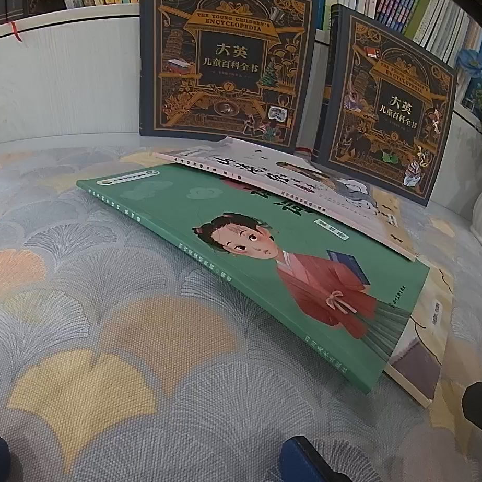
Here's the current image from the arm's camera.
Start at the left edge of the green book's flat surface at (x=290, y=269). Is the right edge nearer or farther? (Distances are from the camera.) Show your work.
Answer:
Normal (right, down, forward): (0.21, -0.85, -0.48)
Result: Farther.
